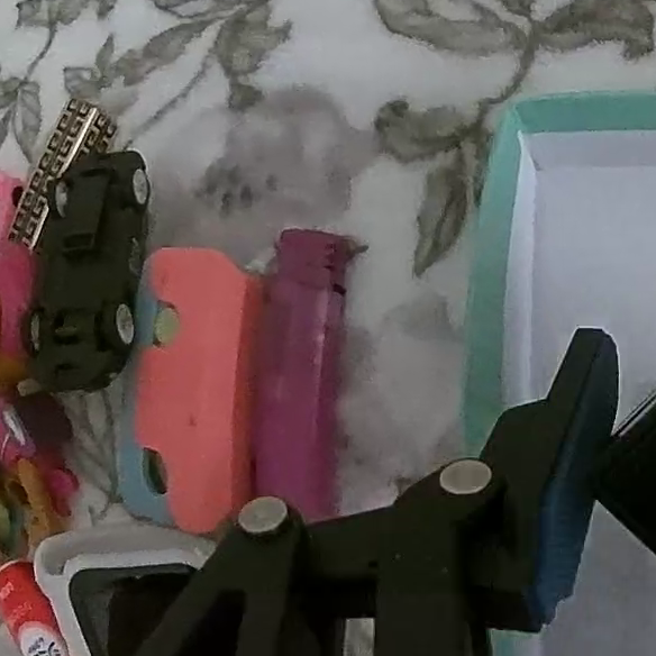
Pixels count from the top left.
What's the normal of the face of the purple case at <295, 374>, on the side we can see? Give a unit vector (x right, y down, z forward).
(-0.35, -0.19, -0.92)
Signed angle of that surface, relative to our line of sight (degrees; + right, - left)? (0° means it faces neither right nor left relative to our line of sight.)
-24
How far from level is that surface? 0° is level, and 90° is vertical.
5 degrees
